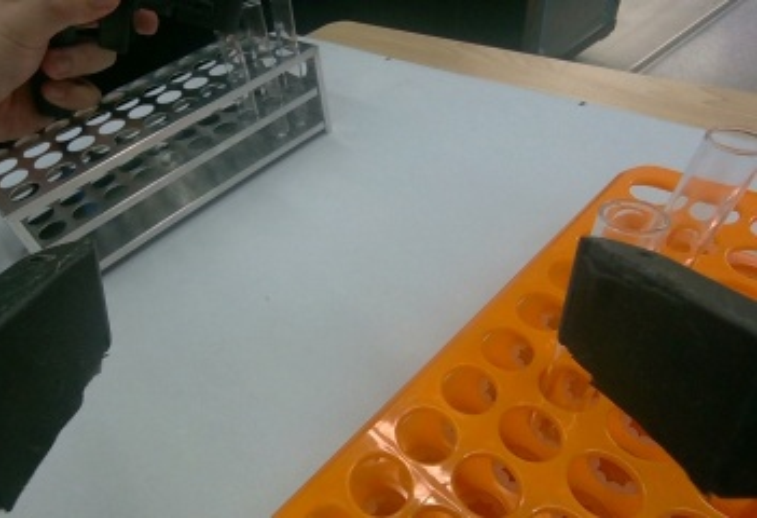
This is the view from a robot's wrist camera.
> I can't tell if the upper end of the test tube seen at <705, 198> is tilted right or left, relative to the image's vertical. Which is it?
Right
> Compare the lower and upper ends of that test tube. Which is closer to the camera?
Upper
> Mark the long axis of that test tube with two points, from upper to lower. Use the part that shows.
<737, 128> and <677, 262>
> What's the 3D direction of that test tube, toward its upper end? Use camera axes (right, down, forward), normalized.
(-0.10, -0.73, -0.68)
